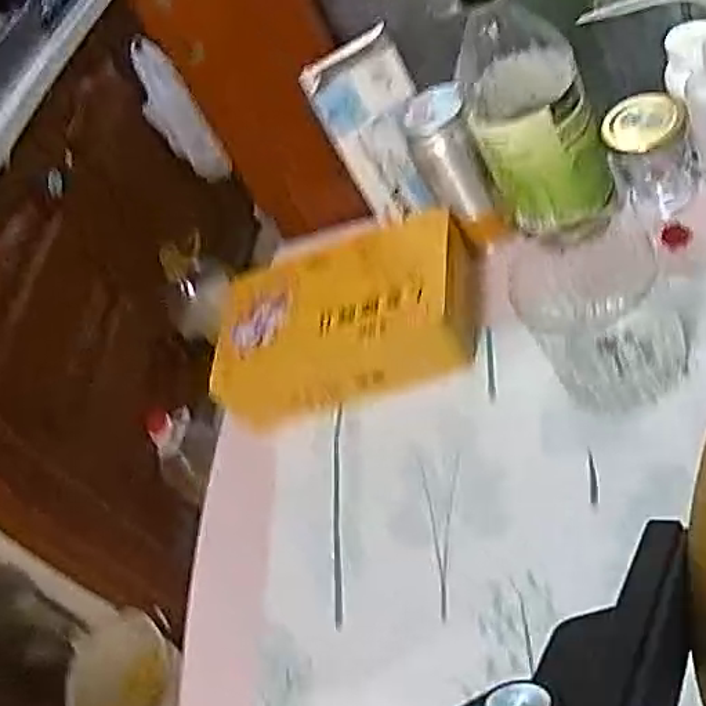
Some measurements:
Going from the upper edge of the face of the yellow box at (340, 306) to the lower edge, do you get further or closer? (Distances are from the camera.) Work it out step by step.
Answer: Normal (right, down, forward): (-0.48, -0.57, -0.67)
Result: Closer
